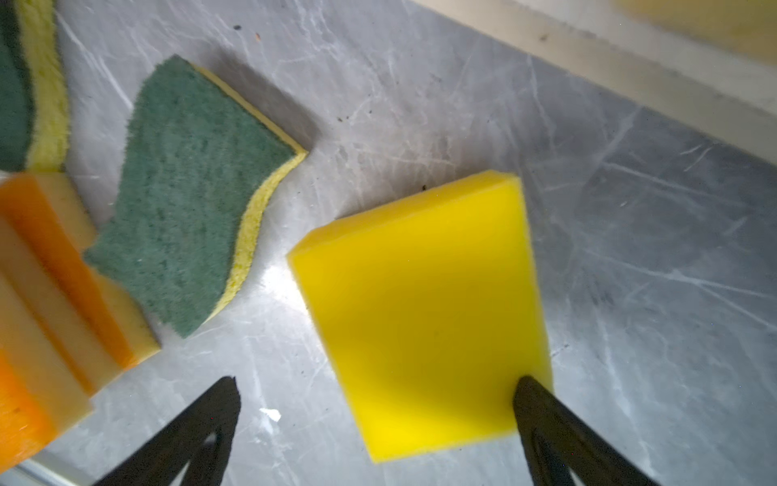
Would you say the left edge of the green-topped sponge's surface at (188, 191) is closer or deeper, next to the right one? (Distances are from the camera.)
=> deeper
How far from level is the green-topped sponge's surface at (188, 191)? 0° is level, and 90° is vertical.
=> 1 degree
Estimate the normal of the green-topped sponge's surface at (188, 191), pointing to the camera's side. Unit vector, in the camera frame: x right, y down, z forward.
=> (-0.11, 0.19, -0.98)
